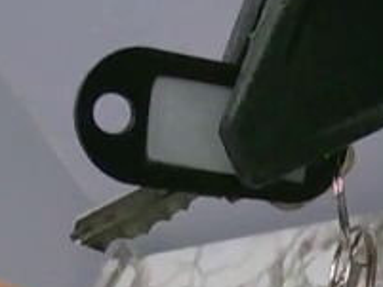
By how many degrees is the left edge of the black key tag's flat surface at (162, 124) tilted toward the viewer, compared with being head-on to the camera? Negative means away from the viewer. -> 18
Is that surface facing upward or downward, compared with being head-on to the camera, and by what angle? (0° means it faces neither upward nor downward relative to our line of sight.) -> 5 degrees up
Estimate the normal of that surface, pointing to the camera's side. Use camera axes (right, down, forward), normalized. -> [0.34, -0.07, -0.94]
